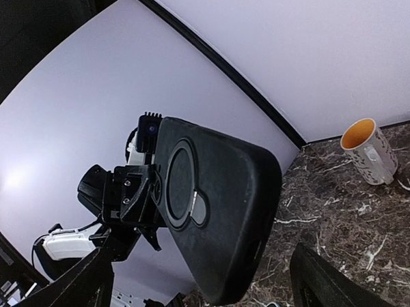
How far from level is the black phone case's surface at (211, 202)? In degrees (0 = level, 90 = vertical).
38 degrees
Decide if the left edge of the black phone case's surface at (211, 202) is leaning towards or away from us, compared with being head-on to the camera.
away
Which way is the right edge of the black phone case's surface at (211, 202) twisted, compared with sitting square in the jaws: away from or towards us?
towards
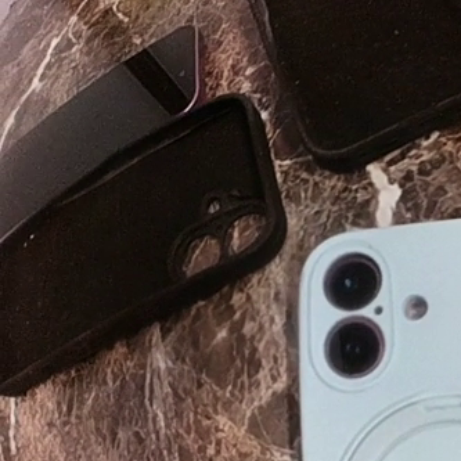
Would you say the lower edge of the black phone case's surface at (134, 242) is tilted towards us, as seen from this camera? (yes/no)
yes
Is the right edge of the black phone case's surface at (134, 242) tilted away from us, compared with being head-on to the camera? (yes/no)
no
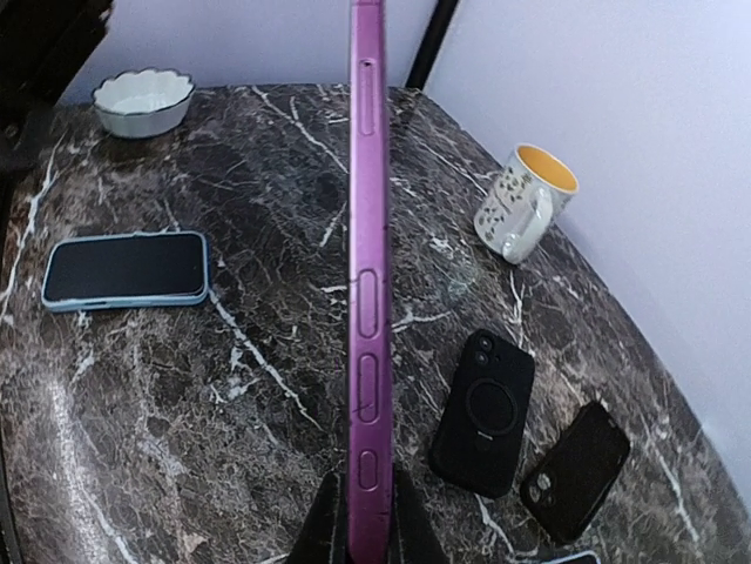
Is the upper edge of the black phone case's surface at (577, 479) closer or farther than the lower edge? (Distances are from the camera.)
farther
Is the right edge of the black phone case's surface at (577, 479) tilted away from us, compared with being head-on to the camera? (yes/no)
yes
